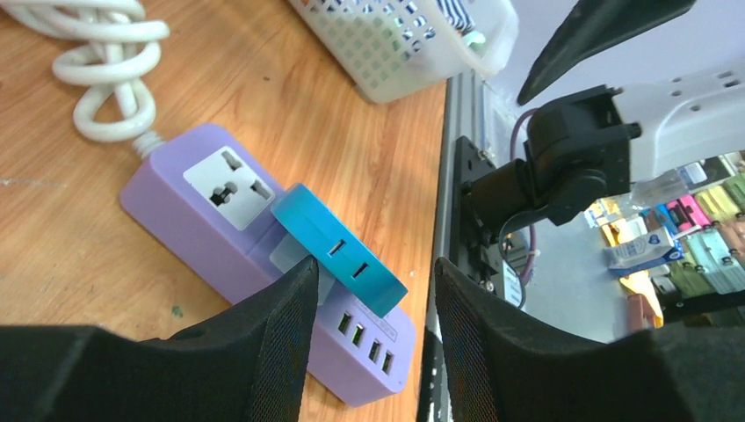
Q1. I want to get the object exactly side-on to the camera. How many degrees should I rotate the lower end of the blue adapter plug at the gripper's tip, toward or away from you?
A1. Turn it toward me by 12 degrees

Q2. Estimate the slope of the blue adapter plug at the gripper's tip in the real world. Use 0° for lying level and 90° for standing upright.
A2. 2 degrees

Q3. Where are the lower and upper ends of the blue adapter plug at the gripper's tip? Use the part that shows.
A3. (393,307) and (283,193)

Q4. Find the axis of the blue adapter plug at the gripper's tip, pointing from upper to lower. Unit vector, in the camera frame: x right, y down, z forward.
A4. x=0.66, y=0.73, z=0.18

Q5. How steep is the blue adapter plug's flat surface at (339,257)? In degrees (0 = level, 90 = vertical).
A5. 42 degrees

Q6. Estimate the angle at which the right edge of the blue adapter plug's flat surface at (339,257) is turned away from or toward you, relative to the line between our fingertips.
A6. Away by 15 degrees

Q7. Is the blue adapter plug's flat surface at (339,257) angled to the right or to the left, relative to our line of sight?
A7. Right

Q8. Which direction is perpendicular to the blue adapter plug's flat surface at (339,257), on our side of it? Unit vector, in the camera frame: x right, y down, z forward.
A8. x=0.23, y=0.05, z=-0.97

